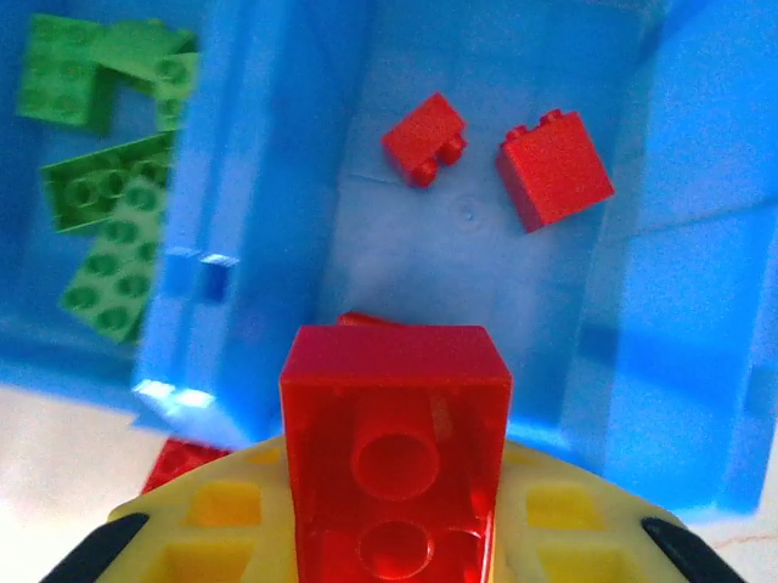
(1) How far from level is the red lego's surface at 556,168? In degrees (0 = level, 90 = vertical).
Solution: 1 degree
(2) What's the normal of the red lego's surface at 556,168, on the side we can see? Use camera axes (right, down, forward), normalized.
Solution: [-0.06, 0.04, -1.00]
